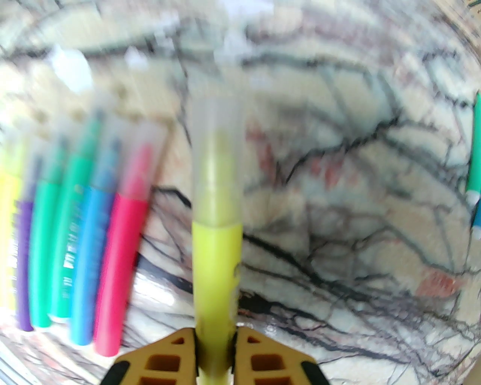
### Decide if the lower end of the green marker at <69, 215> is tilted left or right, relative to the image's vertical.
left

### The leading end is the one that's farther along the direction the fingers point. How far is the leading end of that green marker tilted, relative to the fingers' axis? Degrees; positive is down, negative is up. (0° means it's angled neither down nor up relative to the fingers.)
-59

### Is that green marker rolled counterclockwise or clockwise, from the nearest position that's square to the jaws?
clockwise

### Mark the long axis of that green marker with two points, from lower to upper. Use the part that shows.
<59, 322> and <98, 109>

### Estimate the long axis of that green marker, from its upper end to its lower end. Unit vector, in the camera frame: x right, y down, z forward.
(-0.23, 0.97, -0.09)

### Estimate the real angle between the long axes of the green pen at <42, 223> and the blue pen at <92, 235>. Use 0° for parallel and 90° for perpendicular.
1 degree

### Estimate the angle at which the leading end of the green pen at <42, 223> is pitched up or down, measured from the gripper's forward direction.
60 degrees up

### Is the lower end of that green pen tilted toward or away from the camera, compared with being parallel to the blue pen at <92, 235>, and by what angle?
1 degree toward the camera

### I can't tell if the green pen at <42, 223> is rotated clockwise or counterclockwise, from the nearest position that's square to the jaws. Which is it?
clockwise

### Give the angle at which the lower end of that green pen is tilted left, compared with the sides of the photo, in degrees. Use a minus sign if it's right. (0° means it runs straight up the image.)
7

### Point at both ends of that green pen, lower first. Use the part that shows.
<39, 329> and <67, 119>

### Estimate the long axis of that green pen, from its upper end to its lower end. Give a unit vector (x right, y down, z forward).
(-0.22, 0.97, -0.08)

